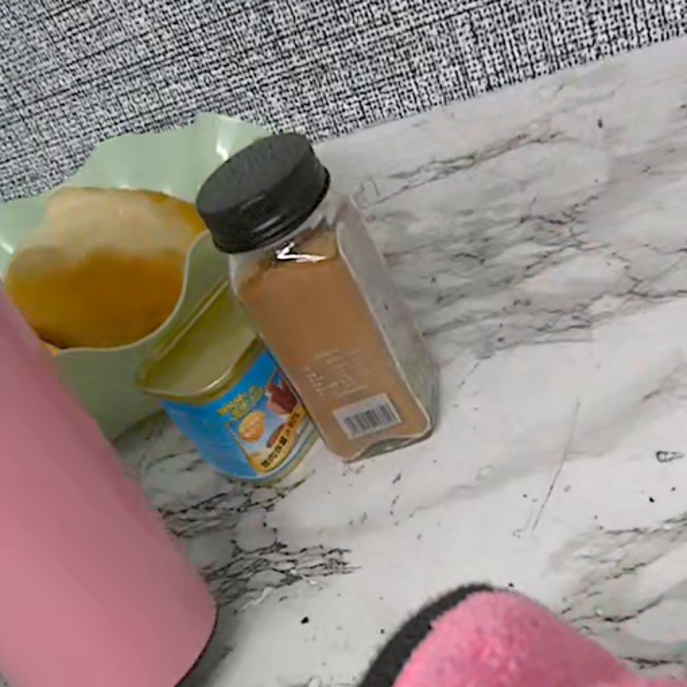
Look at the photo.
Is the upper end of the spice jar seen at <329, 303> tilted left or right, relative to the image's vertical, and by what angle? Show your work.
Ends: upper <246, 145>; lower <405, 449>
Result: 28° left
